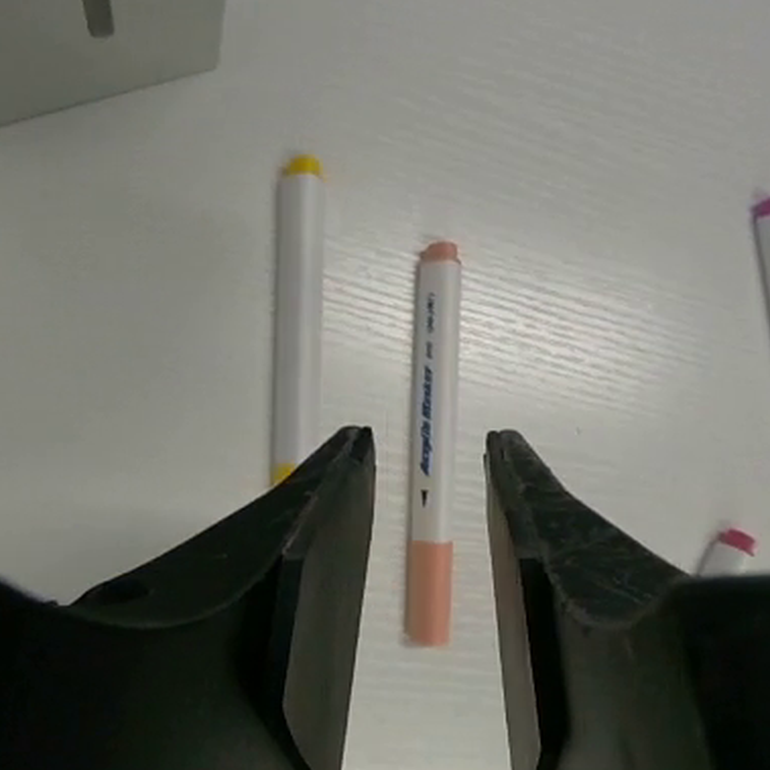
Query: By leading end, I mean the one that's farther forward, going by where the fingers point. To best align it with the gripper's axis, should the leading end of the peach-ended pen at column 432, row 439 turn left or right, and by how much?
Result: turn it left by 3 deg
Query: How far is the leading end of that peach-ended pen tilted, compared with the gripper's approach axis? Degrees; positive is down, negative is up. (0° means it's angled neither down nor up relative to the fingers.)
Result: -30
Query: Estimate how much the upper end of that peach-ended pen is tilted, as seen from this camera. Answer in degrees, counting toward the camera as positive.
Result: -3
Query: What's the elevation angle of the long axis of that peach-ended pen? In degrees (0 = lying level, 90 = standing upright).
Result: 0 deg
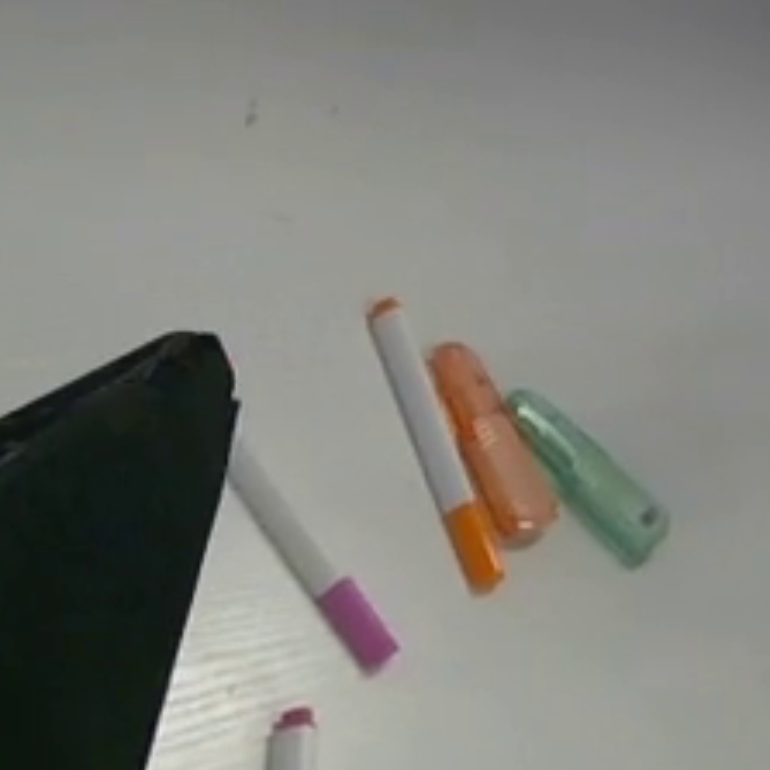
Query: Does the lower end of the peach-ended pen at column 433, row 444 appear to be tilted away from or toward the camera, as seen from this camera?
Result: toward
